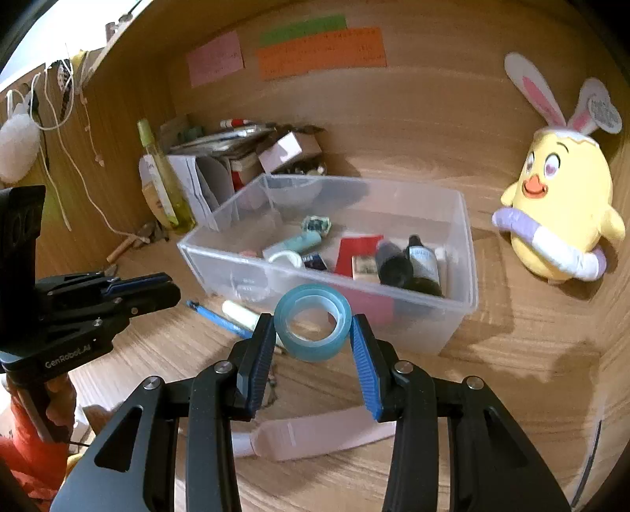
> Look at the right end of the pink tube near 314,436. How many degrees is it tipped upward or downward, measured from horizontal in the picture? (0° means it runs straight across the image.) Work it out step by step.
Ends: right 392,417; left 233,443
Result: upward by 9°
